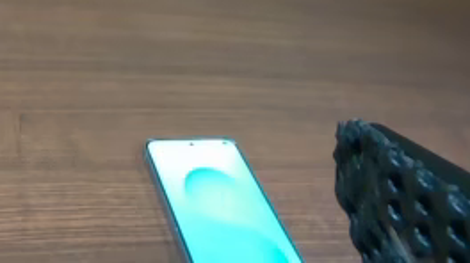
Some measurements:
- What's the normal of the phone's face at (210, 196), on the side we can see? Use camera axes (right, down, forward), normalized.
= [0.30, -0.72, -0.62]
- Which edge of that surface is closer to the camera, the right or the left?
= The left edge
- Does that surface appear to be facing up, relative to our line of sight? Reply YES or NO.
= YES
